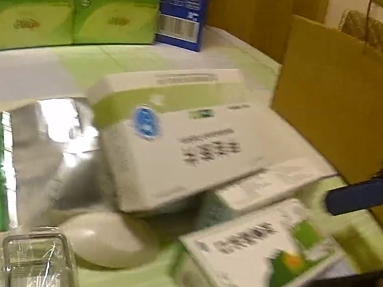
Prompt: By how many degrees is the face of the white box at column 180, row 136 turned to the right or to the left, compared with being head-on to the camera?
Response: Right by 42 degrees

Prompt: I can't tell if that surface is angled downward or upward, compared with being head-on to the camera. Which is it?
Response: Up

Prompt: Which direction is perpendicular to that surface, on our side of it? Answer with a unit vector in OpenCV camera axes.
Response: x=0.68, y=-0.22, z=-0.70

